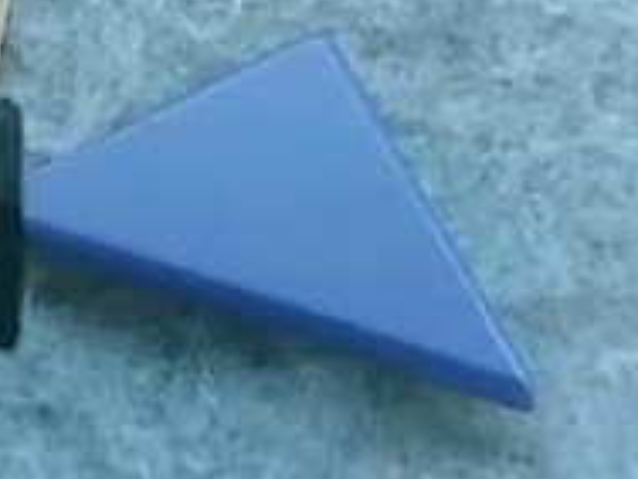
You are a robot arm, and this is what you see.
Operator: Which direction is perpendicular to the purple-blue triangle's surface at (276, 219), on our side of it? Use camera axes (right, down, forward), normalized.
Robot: [-0.09, -0.32, -0.94]
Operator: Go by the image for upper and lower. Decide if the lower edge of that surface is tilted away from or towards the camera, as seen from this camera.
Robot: Towards the camera
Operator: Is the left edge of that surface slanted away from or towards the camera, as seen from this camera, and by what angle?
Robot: Away from the camera by 7 degrees
